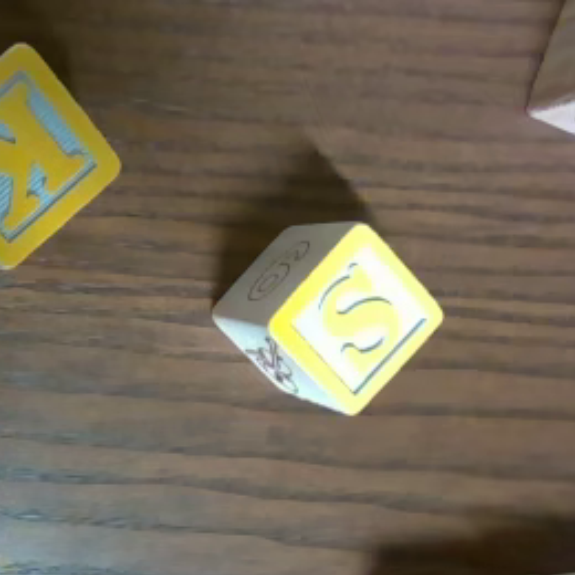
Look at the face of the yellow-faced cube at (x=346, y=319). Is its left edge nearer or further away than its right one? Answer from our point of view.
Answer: Nearer
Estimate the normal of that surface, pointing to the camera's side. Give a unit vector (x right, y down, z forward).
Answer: x=0.48, y=0.05, z=-0.87
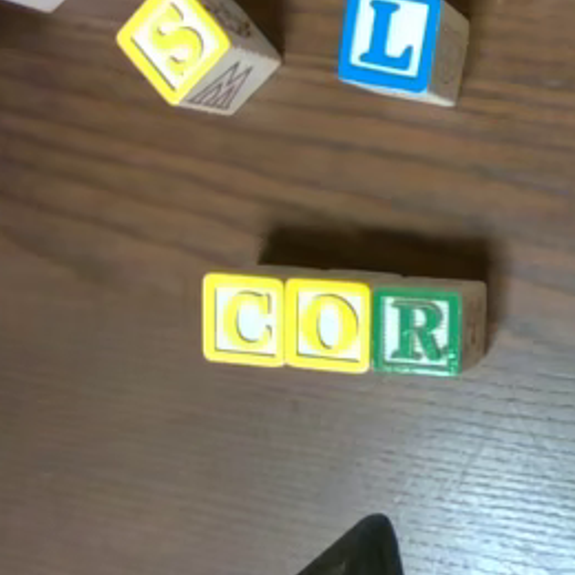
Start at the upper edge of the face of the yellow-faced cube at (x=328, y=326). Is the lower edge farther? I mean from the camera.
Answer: Yes
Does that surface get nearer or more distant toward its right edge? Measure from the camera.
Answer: Nearer
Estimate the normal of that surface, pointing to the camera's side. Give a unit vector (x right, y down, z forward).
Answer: x=-0.51, y=0.10, z=-0.85
